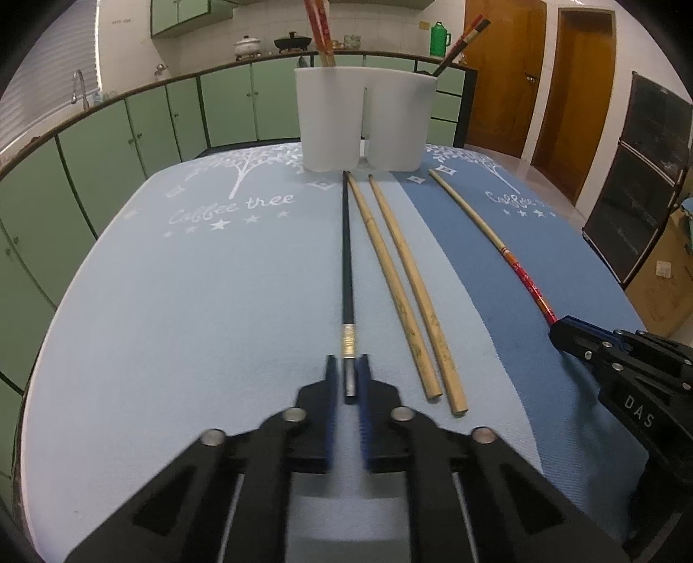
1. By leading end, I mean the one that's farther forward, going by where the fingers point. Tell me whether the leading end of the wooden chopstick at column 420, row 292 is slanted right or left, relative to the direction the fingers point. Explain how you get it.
Ends: upper column 369, row 174; lower column 461, row 414
Axis, lower to upper (right, down, forward): x=-0.12, y=-0.73, z=0.68
Fingers: x=-0.01, y=-0.22, z=0.98
Result: left
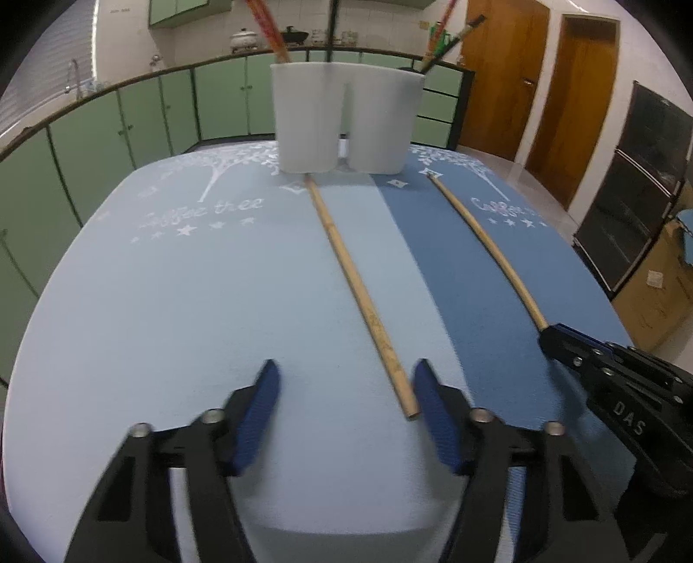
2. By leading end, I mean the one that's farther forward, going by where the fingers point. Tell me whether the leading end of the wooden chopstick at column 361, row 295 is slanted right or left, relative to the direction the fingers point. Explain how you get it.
Ends: upper column 305, row 174; lower column 415, row 417
Axis, lower to upper (right, down, forward): x=-0.31, y=-0.72, z=0.63
Fingers: x=-0.01, y=-0.22, z=0.98
Result: left
